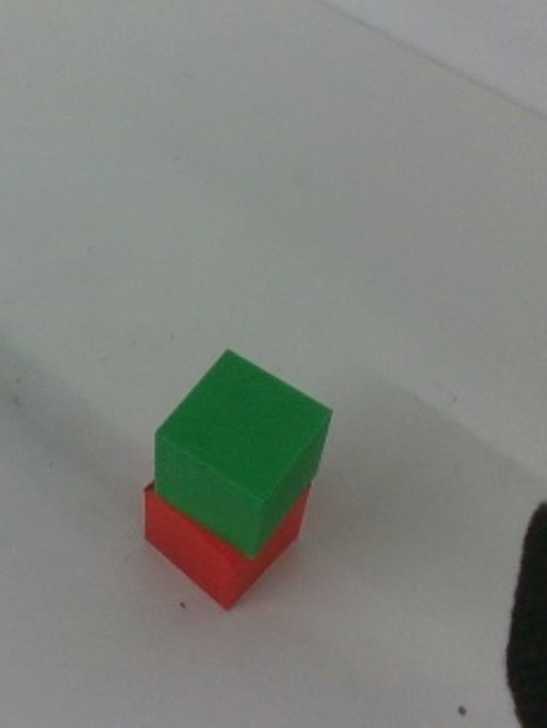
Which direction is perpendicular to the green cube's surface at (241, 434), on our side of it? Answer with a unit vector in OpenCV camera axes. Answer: [0.13, -0.53, -0.84]
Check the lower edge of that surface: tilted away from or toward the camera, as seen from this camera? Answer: Toward.
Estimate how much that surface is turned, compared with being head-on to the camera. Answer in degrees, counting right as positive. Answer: 7
